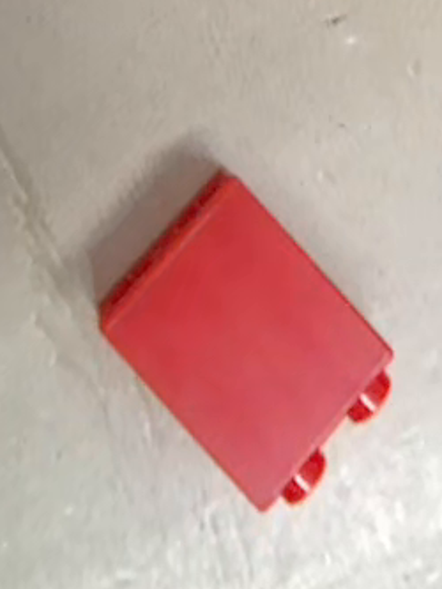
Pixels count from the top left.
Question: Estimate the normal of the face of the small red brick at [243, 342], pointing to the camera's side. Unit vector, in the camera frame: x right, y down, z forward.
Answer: [0.09, 0.18, -0.98]

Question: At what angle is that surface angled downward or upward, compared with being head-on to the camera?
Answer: down by 12 degrees

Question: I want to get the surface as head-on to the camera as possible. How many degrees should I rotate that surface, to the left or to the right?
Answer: turn it left by 6 degrees

